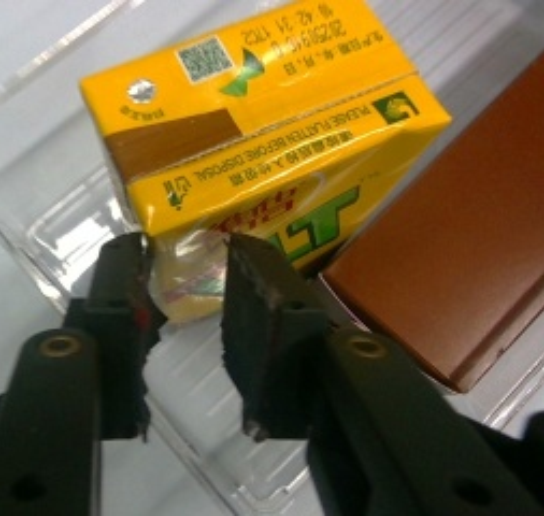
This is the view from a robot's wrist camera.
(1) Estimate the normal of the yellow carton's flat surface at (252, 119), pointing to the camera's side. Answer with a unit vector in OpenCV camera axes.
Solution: [0.19, -0.28, -0.94]
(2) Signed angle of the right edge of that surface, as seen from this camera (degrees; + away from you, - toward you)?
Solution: 9
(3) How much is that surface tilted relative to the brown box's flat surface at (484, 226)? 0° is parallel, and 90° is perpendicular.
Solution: 4 degrees.
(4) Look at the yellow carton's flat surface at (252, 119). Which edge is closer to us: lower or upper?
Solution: The lower edge.
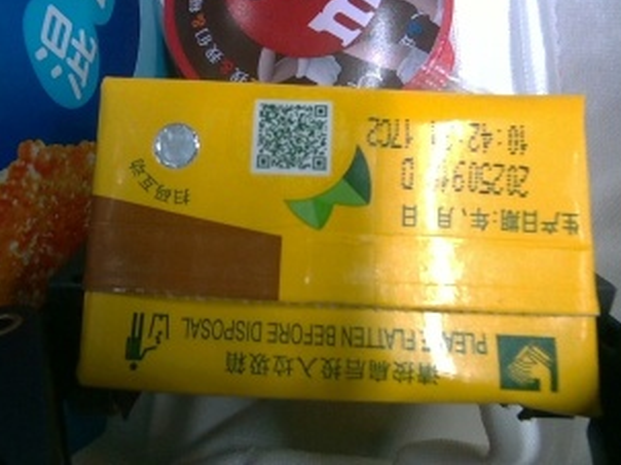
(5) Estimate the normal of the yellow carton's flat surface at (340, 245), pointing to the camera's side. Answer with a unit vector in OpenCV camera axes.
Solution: [0.10, -0.07, -0.99]
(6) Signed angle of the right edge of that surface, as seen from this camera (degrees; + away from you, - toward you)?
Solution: 9
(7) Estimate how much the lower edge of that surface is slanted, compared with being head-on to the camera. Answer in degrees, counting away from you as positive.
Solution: -2
